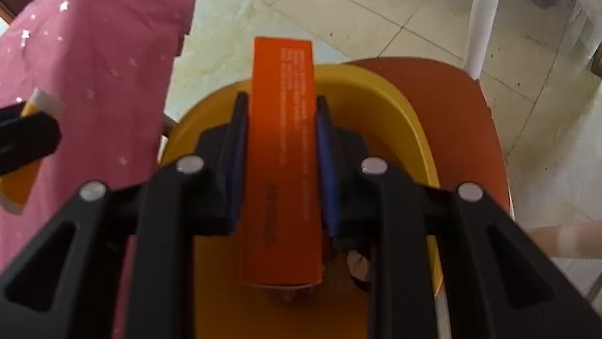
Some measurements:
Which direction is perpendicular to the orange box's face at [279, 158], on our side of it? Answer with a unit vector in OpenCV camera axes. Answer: [0.16, -0.29, -0.94]
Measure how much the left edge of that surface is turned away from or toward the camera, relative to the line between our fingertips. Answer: toward the camera by 6 deg
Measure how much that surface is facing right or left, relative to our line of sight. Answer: right by 6 deg
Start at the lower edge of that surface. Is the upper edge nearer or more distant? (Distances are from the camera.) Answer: more distant
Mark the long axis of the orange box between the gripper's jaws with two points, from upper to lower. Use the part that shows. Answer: [283, 37] and [281, 288]
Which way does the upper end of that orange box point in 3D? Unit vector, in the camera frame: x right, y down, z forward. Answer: [-0.02, -0.96, 0.29]
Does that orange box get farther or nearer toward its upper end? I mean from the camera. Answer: farther
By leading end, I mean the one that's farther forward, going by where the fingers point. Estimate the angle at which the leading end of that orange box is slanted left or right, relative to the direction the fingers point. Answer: right by 1 deg
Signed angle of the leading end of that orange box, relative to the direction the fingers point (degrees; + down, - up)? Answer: -33
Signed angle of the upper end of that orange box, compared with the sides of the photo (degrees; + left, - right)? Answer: 0
